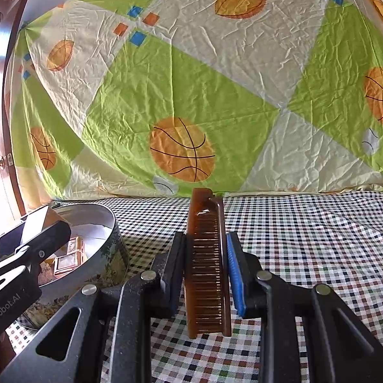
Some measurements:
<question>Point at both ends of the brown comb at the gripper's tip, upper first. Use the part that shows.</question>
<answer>(205, 187) and (208, 338)</answer>
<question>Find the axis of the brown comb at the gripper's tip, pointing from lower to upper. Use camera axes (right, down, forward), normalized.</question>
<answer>[0.02, -0.80, 0.60]</answer>
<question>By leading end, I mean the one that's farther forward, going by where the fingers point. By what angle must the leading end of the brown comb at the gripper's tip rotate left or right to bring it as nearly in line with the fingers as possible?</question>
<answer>Turn it 1 degree right</answer>
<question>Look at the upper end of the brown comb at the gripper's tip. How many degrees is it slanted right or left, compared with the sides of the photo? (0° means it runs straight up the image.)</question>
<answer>1 degree left</answer>
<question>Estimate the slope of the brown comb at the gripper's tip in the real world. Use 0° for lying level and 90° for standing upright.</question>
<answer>34 degrees</answer>
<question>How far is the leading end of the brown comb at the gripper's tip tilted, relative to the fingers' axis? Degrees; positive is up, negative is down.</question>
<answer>37</answer>
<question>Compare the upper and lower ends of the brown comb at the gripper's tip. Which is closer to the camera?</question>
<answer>The lower end</answer>
